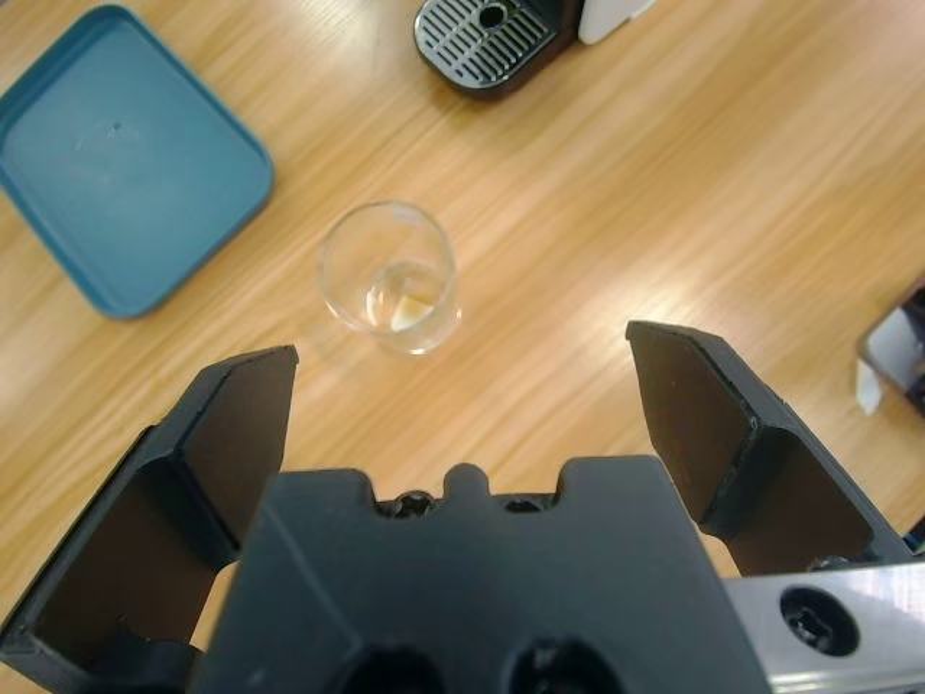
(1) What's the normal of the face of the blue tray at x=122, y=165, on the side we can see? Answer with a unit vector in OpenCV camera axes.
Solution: (-0.08, -0.14, -0.99)
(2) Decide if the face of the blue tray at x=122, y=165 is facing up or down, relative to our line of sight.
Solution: up
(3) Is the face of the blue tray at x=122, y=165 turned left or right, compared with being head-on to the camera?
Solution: left
